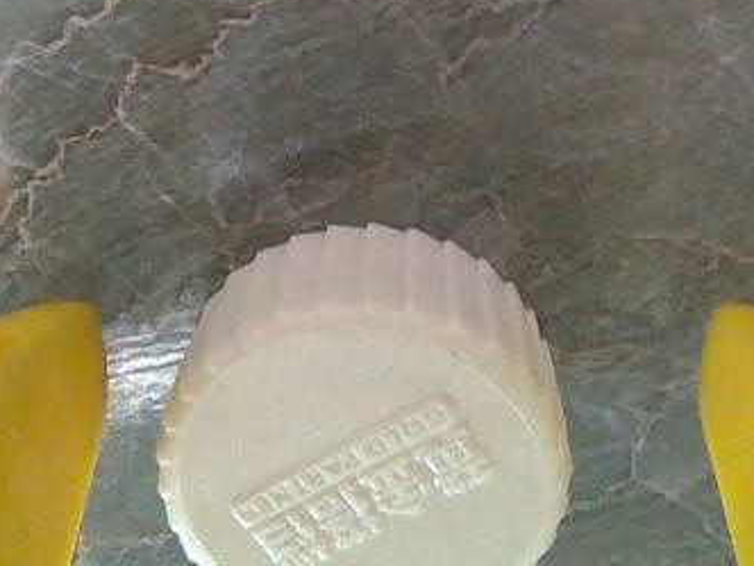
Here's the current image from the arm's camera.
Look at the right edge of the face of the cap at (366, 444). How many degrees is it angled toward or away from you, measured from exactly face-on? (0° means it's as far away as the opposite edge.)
4° toward me
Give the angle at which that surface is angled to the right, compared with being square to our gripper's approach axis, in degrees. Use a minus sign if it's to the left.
-1
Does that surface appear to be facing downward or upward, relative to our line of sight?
downward
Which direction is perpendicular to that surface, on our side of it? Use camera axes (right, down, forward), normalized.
x=-0.04, y=0.54, z=-0.84
